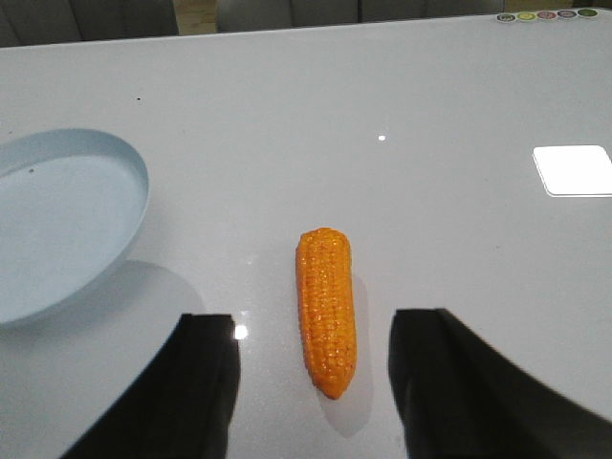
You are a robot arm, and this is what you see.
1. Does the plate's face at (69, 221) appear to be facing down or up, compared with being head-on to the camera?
up
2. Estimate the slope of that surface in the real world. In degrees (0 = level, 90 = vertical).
18°
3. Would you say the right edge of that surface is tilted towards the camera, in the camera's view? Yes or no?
yes
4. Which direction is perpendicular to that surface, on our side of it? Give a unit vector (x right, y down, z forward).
(-0.10, -0.42, -0.90)
